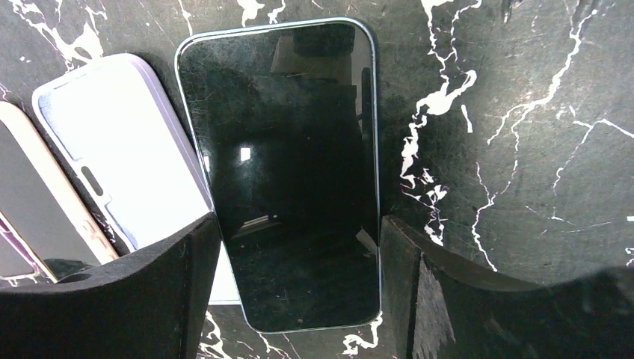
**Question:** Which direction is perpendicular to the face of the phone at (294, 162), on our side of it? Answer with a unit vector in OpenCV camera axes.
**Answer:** (-0.03, 0.38, -0.92)

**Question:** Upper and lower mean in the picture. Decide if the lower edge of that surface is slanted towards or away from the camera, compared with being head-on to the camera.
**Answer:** away

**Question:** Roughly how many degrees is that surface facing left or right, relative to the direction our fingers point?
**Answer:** 3° left

